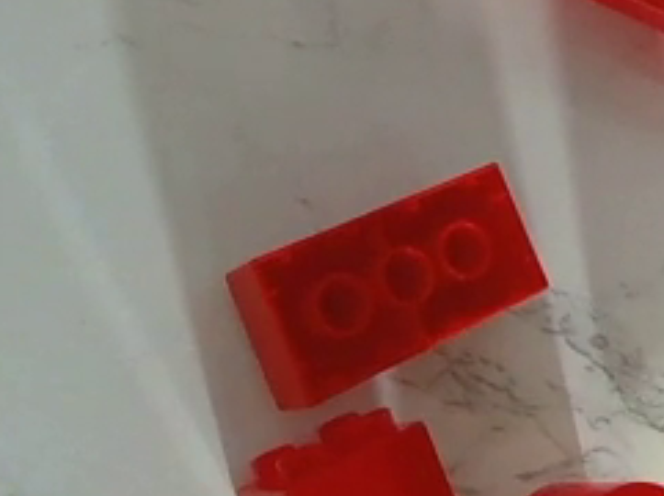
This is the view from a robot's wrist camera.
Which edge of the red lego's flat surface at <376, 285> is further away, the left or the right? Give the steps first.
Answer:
Normal (right, down, forward): (0.39, -0.17, -0.91)
Result: Right.
